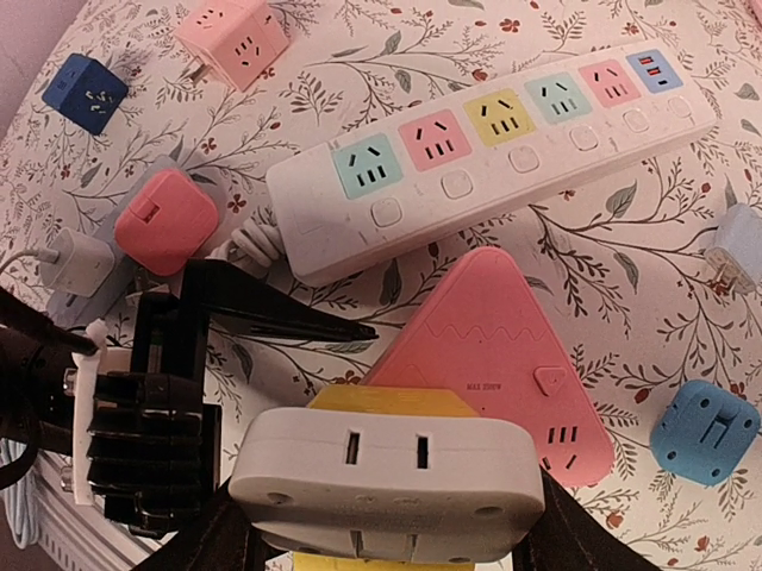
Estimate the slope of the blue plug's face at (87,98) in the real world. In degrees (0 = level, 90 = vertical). 90°
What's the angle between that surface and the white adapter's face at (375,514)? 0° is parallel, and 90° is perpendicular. 66°
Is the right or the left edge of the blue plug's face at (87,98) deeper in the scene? The right edge
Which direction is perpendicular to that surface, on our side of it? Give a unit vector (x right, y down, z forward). x=0.84, y=0.49, z=-0.24
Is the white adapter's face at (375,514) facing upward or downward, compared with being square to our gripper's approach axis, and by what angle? 8° downward
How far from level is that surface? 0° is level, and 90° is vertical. 43°
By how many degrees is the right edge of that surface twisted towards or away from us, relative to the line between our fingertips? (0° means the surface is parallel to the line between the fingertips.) 4° towards us
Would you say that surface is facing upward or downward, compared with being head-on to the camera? Downward
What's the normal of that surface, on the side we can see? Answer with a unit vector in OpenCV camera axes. x=-0.07, y=0.55, z=-0.83
